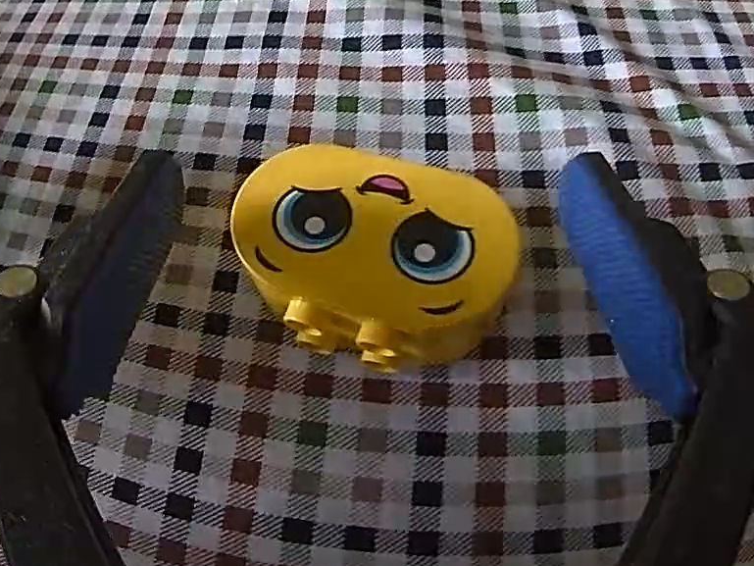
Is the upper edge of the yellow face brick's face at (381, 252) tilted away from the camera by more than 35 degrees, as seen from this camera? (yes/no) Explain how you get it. Normal (right, down, forward): [-0.05, -0.35, -0.93]
Result: No
